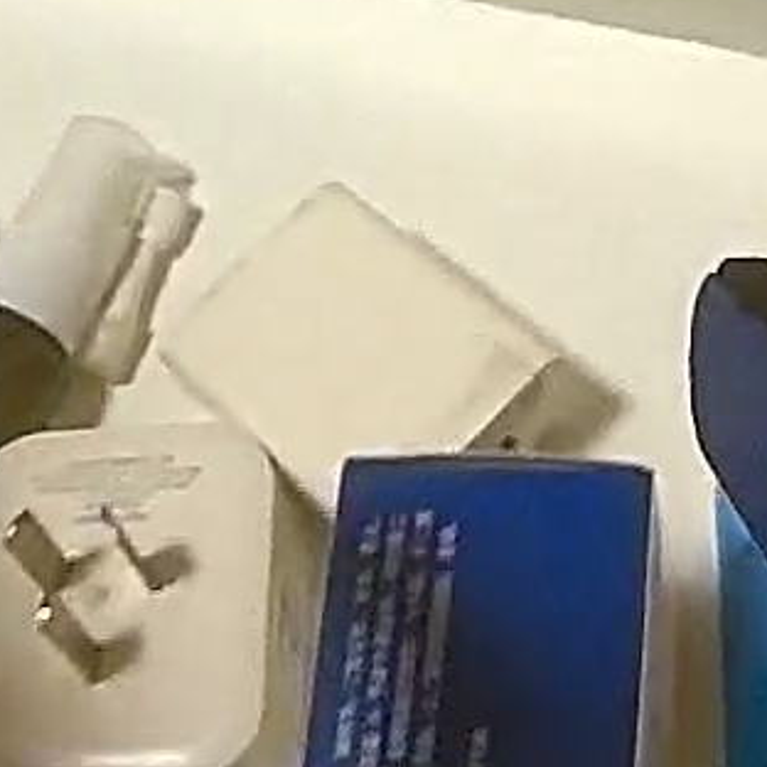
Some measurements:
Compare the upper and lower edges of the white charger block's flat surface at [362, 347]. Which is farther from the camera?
Upper
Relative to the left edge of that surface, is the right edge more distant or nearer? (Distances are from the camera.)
Nearer
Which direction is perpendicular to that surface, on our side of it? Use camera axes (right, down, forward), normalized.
[-0.22, -0.38, -0.90]
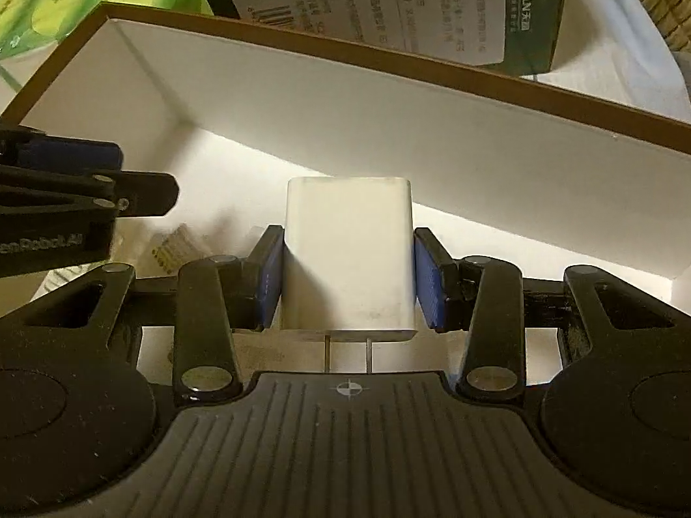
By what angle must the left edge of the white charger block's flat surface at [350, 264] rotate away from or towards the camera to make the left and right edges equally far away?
Turn it 3° towards the camera
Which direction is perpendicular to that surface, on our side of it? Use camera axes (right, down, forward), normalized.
[-0.05, -0.32, -0.95]
